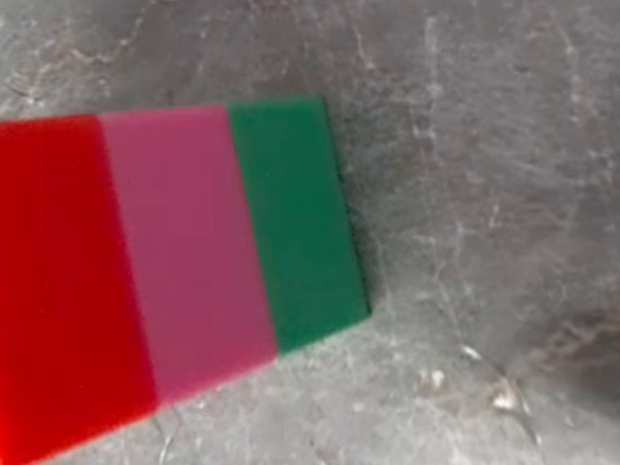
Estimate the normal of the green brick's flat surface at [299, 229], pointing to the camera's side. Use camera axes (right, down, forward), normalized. x=0.71, y=-0.17, z=-0.68
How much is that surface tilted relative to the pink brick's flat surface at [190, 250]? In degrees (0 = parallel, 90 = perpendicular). 0°.
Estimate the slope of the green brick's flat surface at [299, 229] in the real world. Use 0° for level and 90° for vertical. 89°.
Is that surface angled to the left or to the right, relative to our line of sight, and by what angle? To the right by 46°.
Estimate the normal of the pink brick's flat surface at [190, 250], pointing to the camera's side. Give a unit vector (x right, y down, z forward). x=0.71, y=-0.17, z=-0.68
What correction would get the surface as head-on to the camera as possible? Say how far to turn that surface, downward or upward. Turn it downward by 11°.
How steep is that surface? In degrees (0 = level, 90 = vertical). 89°.
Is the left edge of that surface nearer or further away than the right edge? Nearer.
